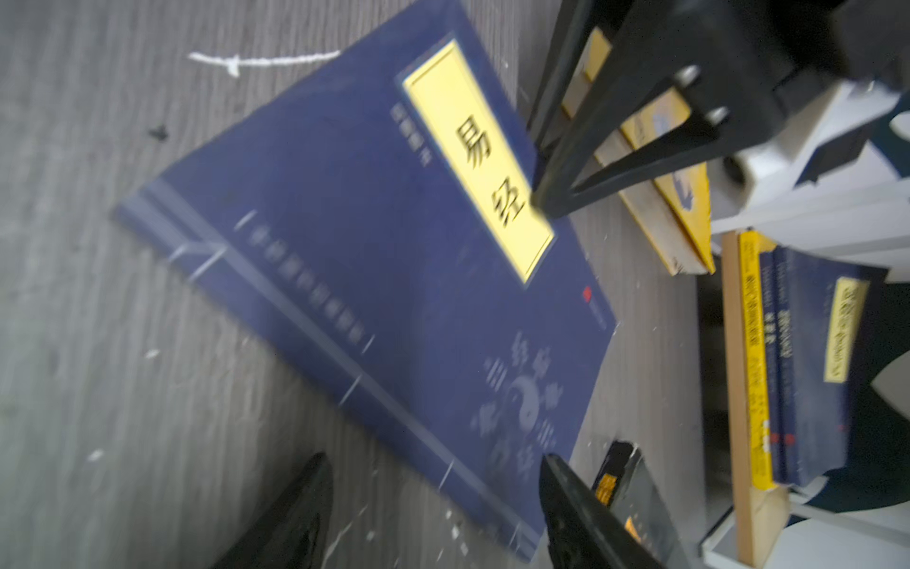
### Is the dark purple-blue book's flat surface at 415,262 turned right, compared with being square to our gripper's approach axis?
yes

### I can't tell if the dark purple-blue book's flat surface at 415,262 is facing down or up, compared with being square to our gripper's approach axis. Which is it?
up

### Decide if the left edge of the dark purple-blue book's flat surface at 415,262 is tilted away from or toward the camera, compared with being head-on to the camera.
toward

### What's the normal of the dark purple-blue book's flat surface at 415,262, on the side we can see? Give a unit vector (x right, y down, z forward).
(0.63, -0.05, -0.78)

